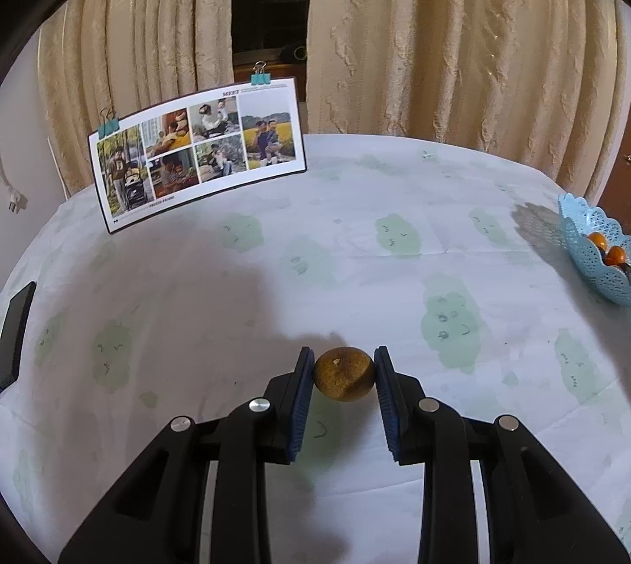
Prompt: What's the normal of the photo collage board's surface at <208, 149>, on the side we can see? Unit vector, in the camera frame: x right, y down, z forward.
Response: [0.39, 0.40, -0.83]

